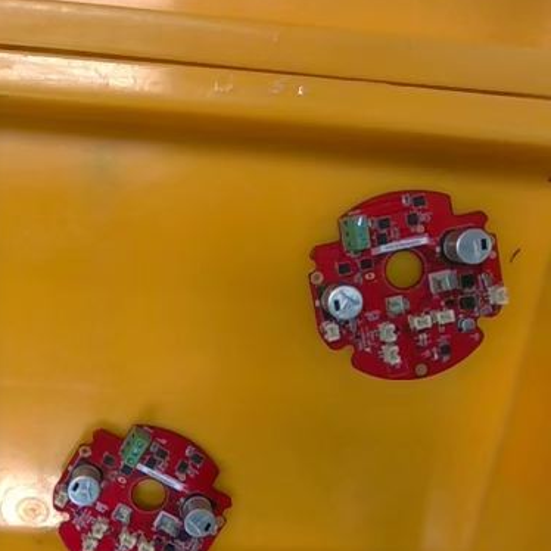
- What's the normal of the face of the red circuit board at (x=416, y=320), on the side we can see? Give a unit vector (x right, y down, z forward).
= x=0.14, y=0.03, z=-0.99
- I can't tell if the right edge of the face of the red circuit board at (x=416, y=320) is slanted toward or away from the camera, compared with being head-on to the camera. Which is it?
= away from the camera
